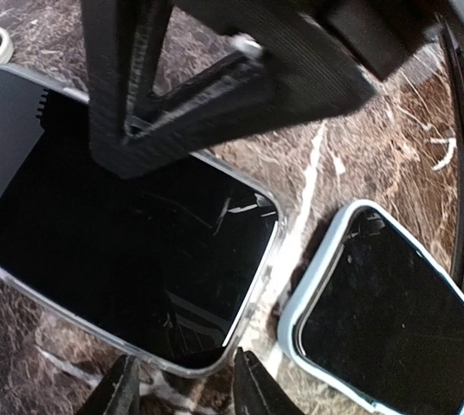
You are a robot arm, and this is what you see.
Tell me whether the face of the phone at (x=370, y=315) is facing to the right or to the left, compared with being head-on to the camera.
To the right

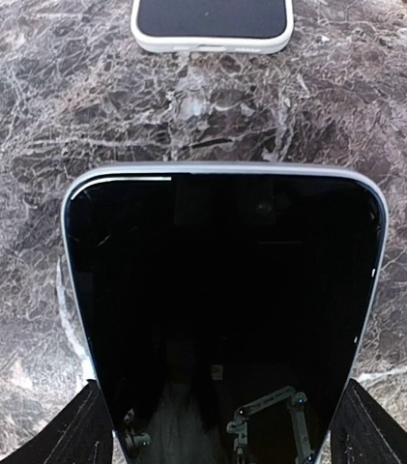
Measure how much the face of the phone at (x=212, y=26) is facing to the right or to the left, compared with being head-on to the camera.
To the left by 1°

